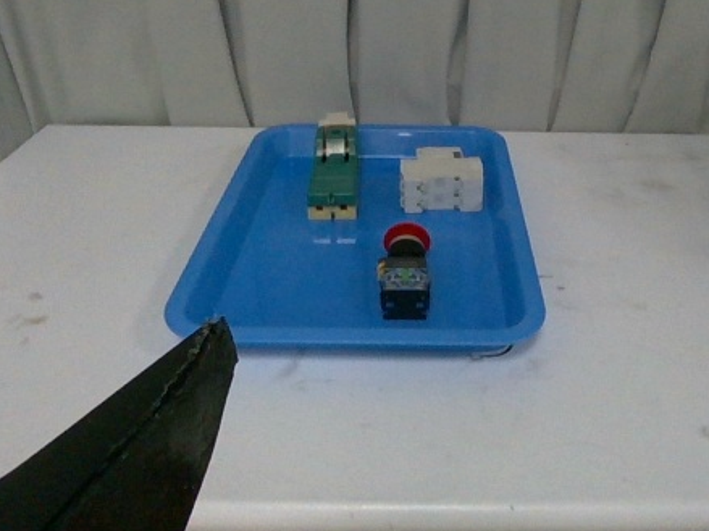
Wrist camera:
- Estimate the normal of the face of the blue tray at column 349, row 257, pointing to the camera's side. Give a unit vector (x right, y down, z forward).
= (-0.06, -0.79, -0.61)
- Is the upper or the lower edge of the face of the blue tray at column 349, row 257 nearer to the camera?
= lower
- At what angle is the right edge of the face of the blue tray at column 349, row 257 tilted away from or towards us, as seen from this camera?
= towards by 6°
